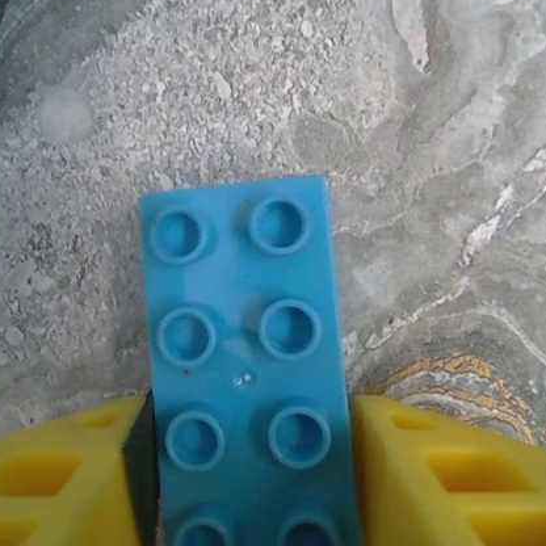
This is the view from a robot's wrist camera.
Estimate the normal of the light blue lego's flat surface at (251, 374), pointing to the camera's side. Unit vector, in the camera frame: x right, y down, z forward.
(-0.09, 0.00, -1.00)
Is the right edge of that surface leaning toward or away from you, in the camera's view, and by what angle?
Toward me by 8 degrees
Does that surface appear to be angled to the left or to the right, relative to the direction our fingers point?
To the left
